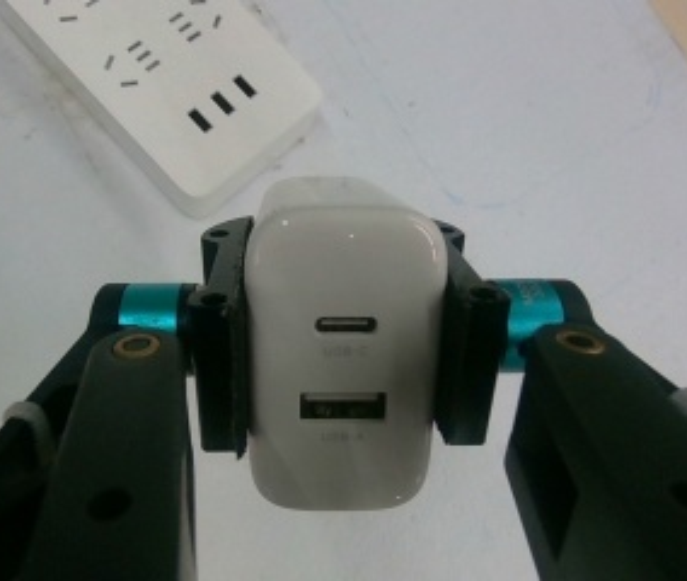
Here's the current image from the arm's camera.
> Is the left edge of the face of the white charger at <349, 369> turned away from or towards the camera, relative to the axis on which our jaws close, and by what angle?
2° away
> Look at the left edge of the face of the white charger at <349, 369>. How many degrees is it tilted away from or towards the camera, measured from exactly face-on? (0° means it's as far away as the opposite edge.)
6° towards
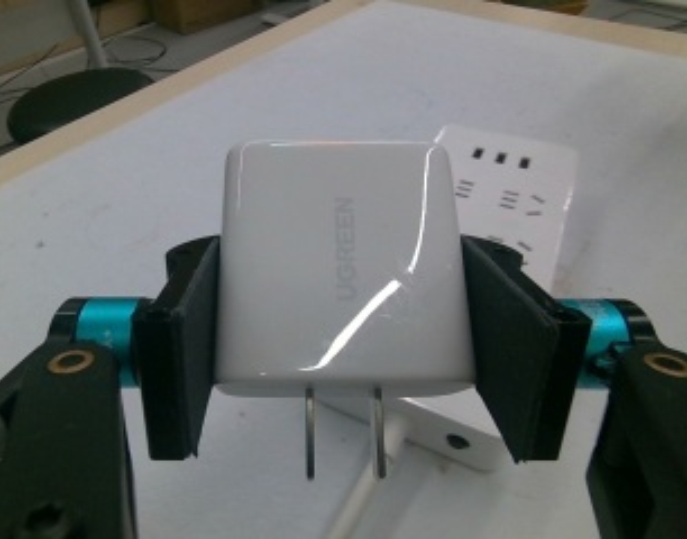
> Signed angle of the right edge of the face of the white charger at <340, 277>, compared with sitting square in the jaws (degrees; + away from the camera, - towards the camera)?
-1
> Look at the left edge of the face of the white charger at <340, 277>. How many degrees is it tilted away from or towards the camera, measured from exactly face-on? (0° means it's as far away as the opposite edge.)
5° towards
